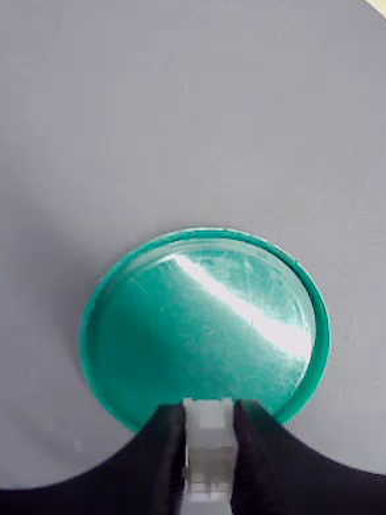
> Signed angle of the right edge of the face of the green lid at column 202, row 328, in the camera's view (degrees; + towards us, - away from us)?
-3
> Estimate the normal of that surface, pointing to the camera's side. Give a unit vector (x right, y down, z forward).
(0.03, 0.05, -1.00)
